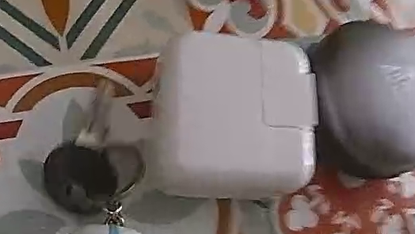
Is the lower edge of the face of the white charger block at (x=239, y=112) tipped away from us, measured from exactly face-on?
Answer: No
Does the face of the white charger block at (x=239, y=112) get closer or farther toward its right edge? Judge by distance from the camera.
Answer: Farther
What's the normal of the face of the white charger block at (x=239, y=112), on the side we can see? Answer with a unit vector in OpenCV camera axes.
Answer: (0.26, -0.29, -0.92)
